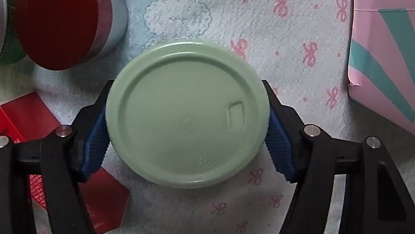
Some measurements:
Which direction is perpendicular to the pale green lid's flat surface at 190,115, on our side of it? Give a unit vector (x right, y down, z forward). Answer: (0.11, 0.33, -0.94)
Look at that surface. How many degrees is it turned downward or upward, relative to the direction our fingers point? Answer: 18 degrees up
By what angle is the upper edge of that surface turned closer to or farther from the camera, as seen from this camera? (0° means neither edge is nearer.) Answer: 19 degrees closer
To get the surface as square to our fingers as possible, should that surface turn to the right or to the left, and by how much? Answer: 0 degrees
